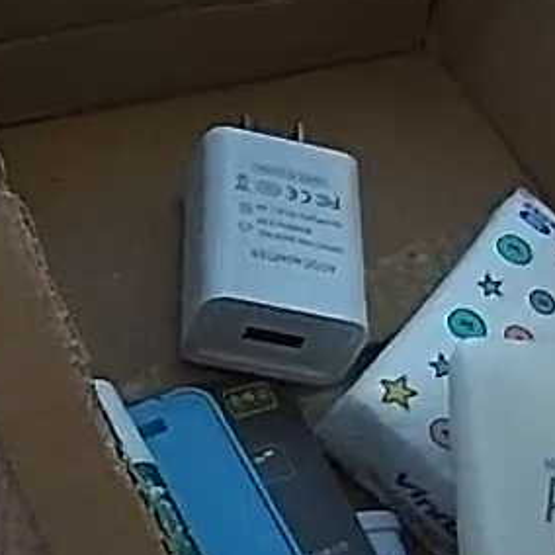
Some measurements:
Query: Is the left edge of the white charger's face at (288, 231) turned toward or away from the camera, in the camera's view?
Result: Toward.
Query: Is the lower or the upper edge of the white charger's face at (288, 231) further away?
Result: Upper.
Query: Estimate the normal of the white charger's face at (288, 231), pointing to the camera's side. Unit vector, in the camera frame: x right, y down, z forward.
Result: (0.32, -0.58, -0.75)
